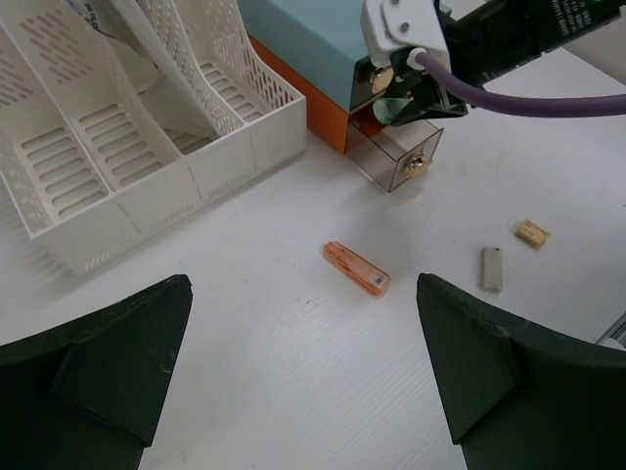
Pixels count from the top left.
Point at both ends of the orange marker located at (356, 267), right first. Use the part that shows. (387, 289) and (325, 245)
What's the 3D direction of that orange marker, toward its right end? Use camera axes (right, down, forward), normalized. [0.75, 0.53, -0.39]
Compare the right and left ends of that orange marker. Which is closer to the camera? Right.
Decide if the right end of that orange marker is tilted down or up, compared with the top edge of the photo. Down.
